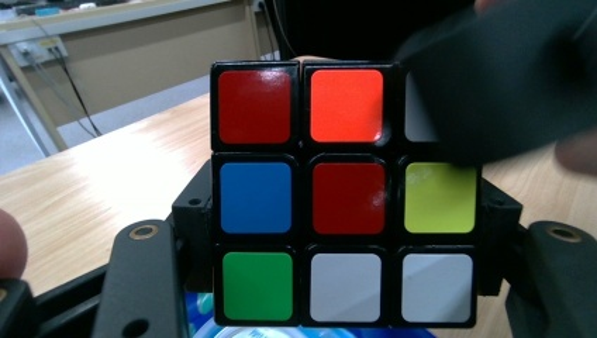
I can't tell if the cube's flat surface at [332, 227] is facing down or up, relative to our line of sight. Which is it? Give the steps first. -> Normal (right, down, forward): (-0.06, 0.12, -0.99)
Result: Down.
